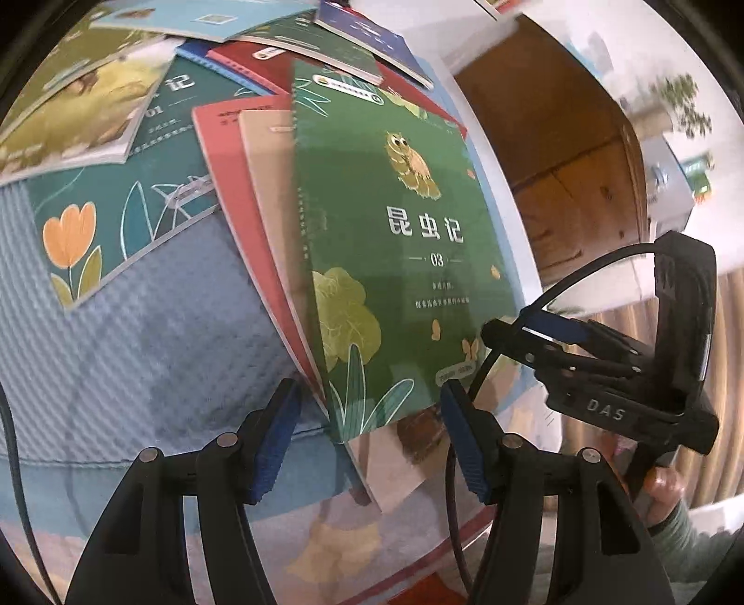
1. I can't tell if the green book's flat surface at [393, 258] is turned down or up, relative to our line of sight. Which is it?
up
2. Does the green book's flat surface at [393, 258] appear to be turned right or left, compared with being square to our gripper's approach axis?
right
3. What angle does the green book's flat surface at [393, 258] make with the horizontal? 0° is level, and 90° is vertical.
3 degrees
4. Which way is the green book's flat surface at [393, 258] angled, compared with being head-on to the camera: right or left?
right
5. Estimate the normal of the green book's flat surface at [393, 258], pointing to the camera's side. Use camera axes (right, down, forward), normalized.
x=0.57, y=-0.17, z=-0.80
